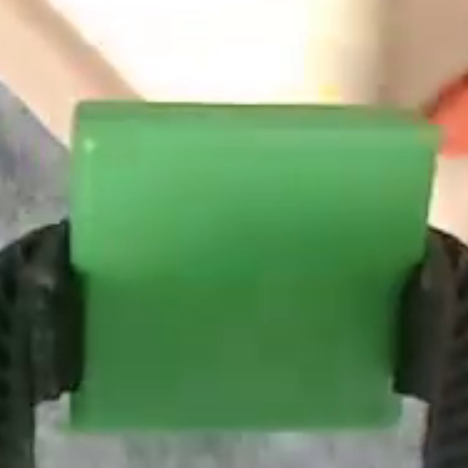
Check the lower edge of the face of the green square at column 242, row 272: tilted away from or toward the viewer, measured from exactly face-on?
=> Away.
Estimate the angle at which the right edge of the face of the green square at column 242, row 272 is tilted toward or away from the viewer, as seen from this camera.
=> 4° away.
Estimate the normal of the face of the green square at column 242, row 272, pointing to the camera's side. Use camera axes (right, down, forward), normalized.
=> [0.05, 0.40, -0.91]
